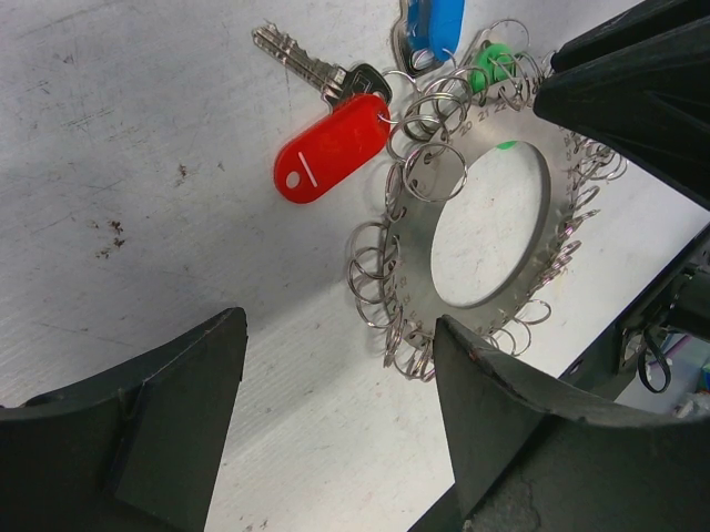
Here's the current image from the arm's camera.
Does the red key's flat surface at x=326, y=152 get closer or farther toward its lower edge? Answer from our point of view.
Farther

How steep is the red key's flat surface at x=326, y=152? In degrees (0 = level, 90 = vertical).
4 deg

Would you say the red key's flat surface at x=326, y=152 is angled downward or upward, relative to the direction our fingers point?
Up

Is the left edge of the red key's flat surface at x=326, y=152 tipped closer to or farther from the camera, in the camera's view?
Closer

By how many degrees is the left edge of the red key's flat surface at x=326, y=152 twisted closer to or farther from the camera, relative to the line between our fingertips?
Closer by 33 deg

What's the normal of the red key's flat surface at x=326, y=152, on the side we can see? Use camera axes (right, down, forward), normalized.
[0.53, 0.39, -0.75]

